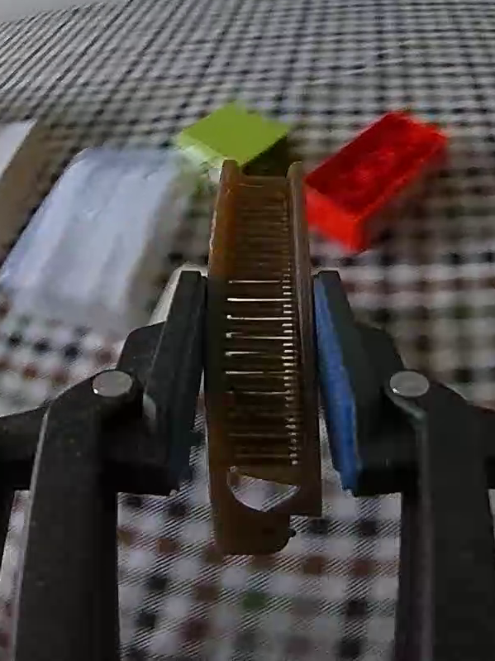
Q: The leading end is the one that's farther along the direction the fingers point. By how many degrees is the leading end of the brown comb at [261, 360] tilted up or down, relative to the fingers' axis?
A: 33° up
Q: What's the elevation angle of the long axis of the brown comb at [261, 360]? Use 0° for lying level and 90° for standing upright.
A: 10°
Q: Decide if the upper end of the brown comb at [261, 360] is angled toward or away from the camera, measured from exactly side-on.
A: away from the camera
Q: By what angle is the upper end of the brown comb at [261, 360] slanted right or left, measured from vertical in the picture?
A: 0°
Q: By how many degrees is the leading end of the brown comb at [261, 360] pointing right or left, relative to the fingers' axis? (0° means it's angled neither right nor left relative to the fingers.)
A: 1° right
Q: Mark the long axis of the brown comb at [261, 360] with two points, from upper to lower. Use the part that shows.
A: [262, 162] and [259, 554]
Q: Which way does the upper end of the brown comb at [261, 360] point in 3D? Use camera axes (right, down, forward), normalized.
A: (0.02, -0.93, 0.37)
